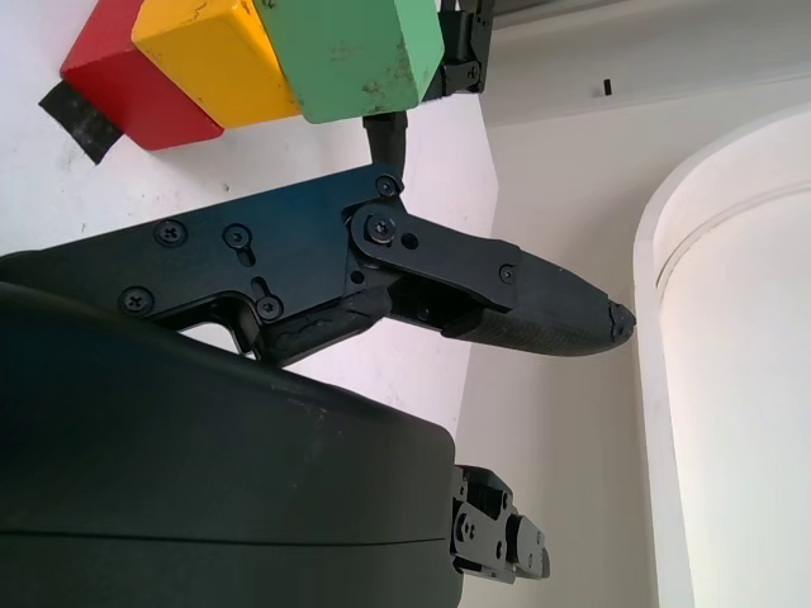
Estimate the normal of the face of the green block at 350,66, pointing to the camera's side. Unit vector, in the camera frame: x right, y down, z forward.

(-0.07, 0.84, -0.54)

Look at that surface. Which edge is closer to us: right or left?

right

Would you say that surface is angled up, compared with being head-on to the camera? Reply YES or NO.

NO

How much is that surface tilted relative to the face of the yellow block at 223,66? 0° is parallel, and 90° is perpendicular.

14 deg

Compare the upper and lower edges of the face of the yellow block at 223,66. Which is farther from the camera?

lower

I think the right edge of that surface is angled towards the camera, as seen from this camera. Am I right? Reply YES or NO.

YES

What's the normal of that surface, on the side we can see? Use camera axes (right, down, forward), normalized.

(-0.12, 0.94, -0.32)

